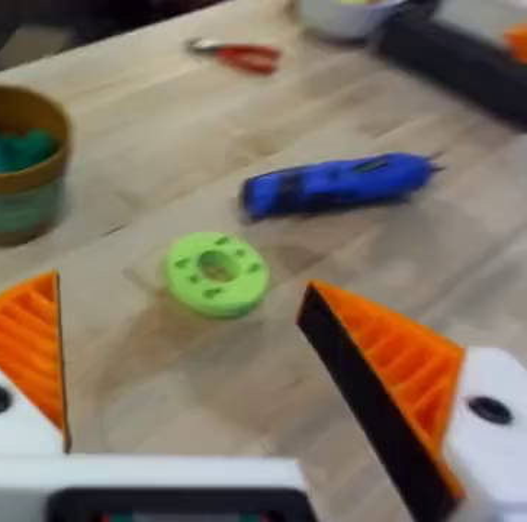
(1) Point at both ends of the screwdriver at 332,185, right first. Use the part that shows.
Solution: 440,168 and 240,200
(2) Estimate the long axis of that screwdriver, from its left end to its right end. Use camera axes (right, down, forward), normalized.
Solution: (0.88, -0.16, 0.44)
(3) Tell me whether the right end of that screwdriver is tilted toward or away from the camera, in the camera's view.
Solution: away from the camera
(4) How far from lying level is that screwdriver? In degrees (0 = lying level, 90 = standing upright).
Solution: 3 degrees
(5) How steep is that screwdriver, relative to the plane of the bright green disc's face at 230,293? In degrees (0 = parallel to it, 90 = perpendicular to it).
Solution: 2 degrees
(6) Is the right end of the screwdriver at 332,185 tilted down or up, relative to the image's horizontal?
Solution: up
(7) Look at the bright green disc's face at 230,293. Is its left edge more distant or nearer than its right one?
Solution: nearer
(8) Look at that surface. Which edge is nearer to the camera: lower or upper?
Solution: the lower edge
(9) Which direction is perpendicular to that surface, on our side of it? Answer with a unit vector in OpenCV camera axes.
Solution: (0.29, -0.63, -0.72)
